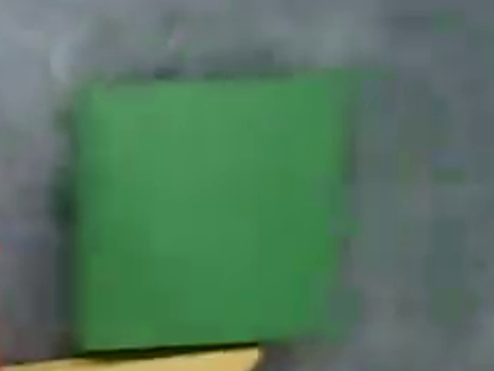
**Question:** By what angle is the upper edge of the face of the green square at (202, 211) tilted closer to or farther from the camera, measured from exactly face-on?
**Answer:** 2 degrees closer to the camera

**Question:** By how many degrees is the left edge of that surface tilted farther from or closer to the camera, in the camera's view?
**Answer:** 20 degrees closer to the camera

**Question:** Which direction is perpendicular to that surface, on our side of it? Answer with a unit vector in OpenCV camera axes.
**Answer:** [0.38, 0.01, -0.93]

